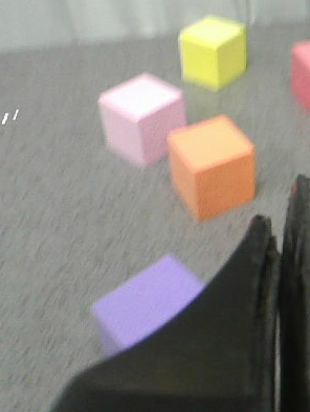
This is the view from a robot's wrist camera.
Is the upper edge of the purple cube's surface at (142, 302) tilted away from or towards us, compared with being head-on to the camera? Away.
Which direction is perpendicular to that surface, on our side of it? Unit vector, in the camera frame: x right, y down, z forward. [-0.14, -0.73, -0.67]
